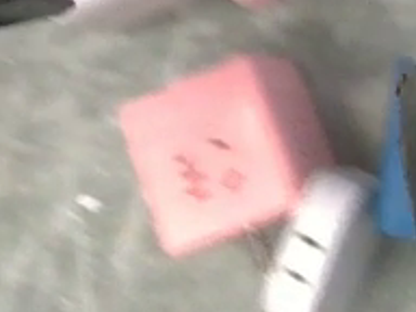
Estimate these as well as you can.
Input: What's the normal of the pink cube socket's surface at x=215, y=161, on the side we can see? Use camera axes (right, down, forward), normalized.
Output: [-0.39, 0.01, -0.92]
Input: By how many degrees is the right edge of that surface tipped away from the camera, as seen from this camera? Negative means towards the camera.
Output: -23
